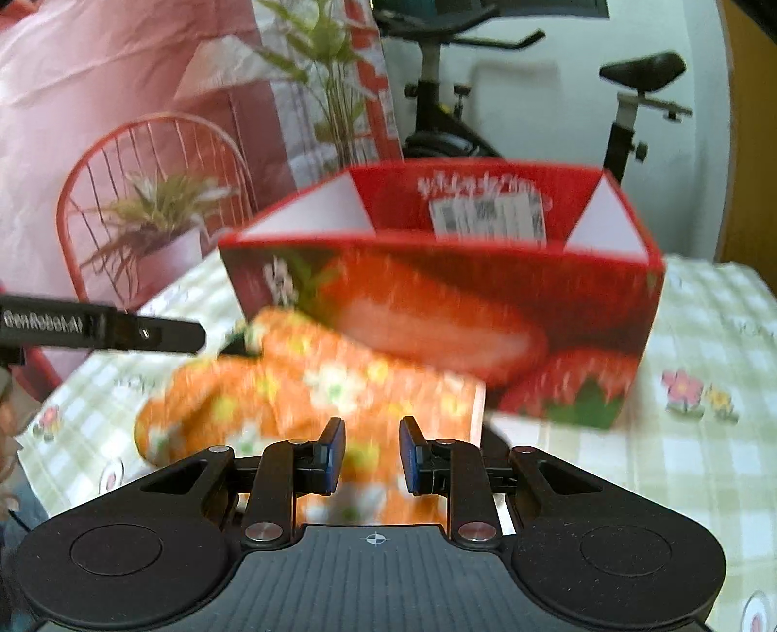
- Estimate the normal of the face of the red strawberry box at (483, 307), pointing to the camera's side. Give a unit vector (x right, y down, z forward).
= (-0.40, 0.56, -0.73)
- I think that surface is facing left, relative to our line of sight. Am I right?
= yes
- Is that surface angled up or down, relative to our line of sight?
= down
